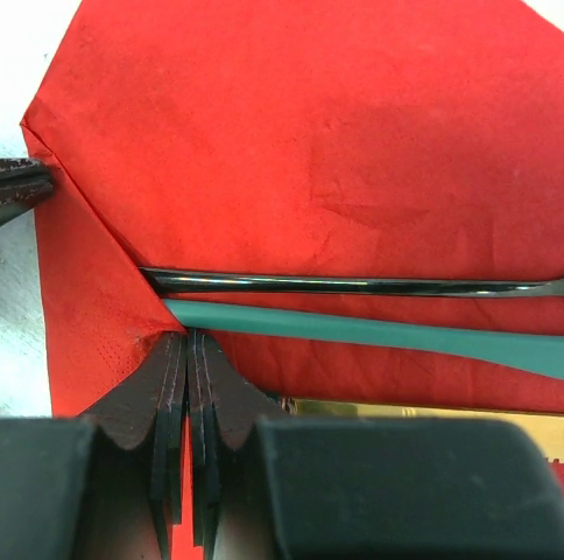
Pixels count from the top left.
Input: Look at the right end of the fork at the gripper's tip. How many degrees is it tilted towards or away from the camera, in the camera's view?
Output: 6 degrees towards
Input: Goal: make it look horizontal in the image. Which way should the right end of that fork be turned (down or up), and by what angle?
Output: Turn it 1 degree up
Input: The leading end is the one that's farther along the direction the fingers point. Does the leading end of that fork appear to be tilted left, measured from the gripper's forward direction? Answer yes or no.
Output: Yes
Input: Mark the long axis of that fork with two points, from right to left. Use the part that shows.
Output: (552, 291) and (140, 280)
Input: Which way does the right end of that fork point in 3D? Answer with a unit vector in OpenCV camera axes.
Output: [0.98, 0.02, -0.18]
